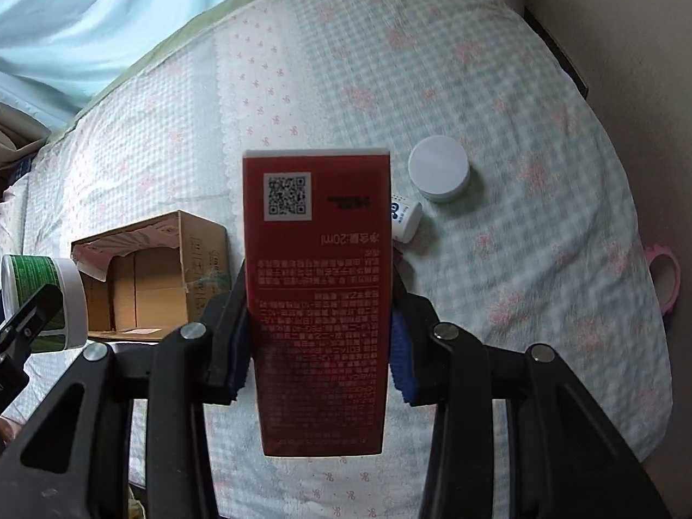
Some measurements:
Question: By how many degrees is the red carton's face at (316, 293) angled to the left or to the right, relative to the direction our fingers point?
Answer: left by 3 deg

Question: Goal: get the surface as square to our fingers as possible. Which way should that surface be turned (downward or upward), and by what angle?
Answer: turn it down by 19 deg

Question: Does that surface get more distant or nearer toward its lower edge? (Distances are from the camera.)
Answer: more distant

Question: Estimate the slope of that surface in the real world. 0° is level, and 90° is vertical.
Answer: 25 deg

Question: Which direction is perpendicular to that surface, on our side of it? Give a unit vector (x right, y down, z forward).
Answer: (0.04, 0.15, -0.99)

